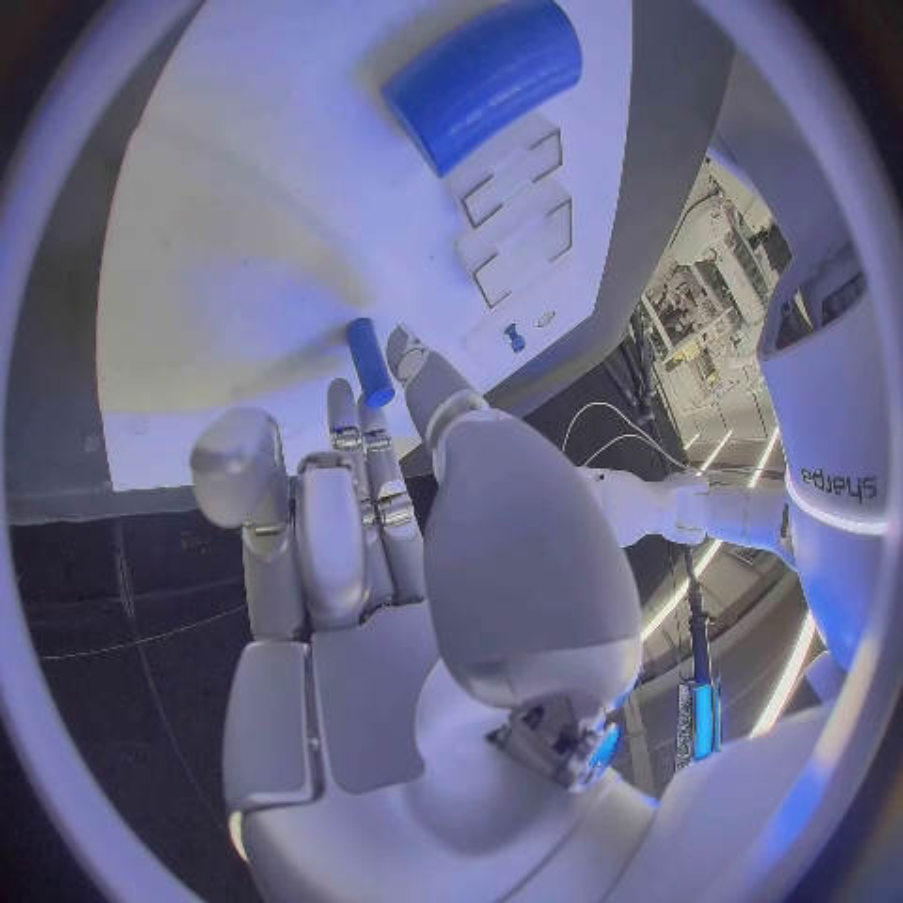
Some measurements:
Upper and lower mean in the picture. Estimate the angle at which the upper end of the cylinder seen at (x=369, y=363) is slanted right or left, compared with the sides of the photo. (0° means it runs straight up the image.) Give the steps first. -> Ends: upper (x=356, y=319); lower (x=382, y=406)
Result: 17 degrees left
